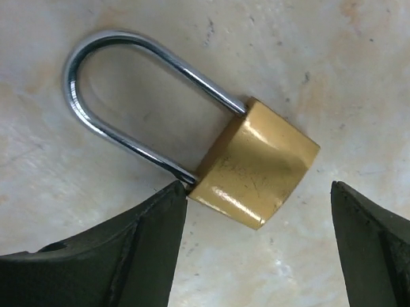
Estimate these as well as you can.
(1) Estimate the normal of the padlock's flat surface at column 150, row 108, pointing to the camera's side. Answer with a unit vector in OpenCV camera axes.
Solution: (0.18, 0.38, -0.91)
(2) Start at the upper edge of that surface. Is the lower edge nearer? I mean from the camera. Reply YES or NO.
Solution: NO
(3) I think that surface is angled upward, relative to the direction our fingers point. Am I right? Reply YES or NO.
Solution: YES
